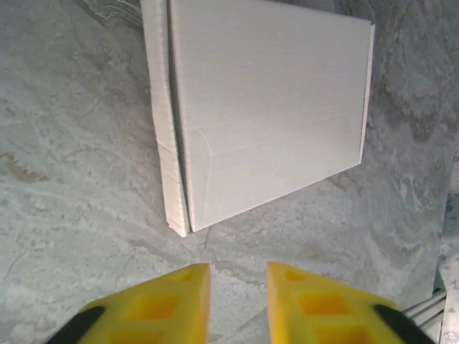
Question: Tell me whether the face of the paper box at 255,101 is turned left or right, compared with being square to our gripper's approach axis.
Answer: right

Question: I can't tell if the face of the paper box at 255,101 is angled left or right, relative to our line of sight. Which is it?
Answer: right

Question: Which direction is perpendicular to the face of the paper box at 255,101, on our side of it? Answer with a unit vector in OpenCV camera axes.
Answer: (0.63, 0.19, -0.76)

